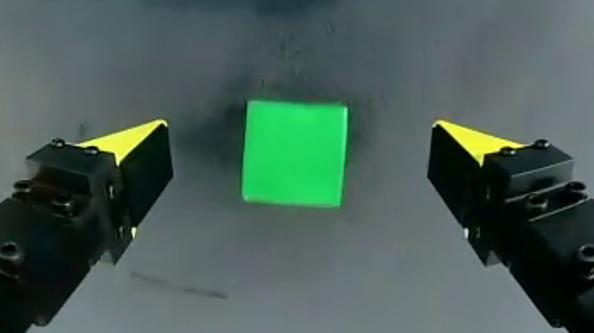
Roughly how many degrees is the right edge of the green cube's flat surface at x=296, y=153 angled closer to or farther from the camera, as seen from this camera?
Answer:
Farther from the camera by 2°
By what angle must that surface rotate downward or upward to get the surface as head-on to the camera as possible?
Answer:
Turn it upward by 8°
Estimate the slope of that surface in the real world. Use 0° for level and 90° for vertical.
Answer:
4°
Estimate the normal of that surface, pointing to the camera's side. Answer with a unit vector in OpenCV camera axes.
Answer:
x=0.03, y=0.17, z=-0.98
